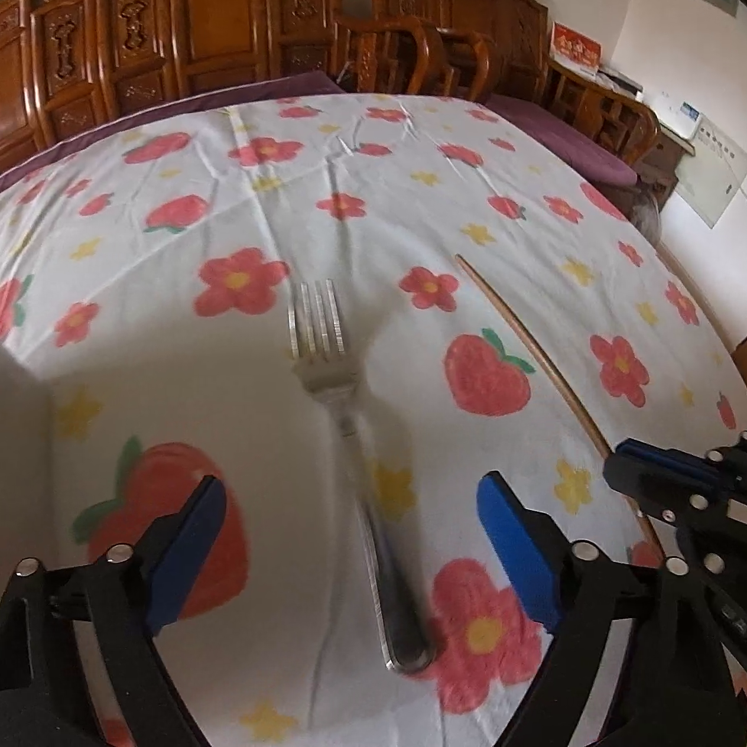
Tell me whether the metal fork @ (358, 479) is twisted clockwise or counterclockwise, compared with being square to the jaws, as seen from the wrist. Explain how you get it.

Ends: upper (306, 282); lower (414, 673)
Axis, lower to upper (right, down, forward): (-0.28, -0.84, 0.46)
Fingers: (-0.07, -0.24, 0.97)
Result: counterclockwise

